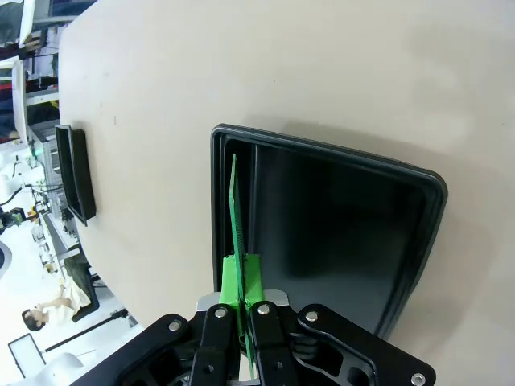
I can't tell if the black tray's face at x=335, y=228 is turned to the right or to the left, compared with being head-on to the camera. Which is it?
to the left
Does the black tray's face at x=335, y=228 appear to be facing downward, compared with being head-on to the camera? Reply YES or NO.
YES
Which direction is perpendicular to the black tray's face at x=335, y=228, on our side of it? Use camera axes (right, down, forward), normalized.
(-0.64, 0.26, -0.72)
